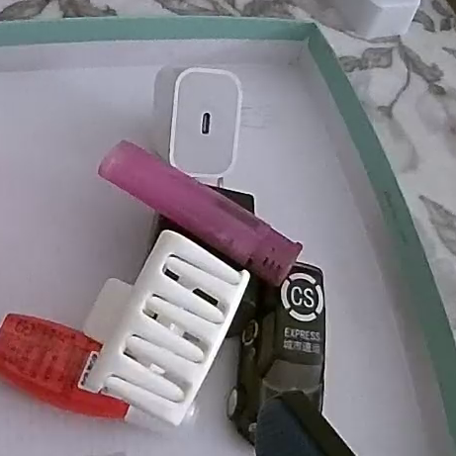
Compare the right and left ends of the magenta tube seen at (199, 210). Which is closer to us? Right
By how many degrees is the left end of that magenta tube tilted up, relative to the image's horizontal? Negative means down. 33
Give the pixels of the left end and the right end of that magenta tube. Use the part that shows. (107, 151) and (289, 271)
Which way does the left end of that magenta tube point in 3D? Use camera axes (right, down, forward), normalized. x=-0.83, y=-0.54, z=0.11
